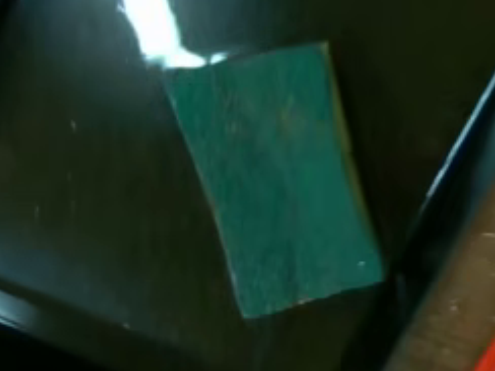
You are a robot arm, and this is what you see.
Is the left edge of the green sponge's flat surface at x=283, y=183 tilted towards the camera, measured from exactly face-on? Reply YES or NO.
NO

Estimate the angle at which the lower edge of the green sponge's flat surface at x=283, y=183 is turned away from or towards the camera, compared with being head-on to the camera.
Away from the camera by 10 deg

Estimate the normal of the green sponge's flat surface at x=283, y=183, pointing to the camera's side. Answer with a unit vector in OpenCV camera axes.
(-0.19, 0.17, -0.97)

